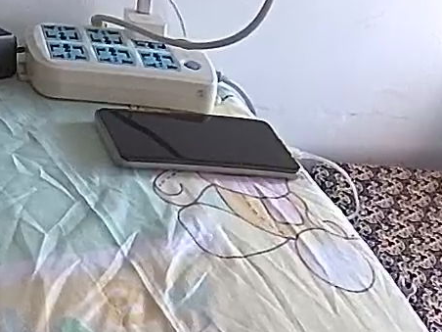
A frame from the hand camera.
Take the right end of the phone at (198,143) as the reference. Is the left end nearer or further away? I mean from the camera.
Nearer.
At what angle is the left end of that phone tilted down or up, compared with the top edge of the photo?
Up by 4°.
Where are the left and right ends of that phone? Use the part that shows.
(95,137) and (298,153)
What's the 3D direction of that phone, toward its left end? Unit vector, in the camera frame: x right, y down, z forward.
x=-0.89, y=-0.02, z=-0.46
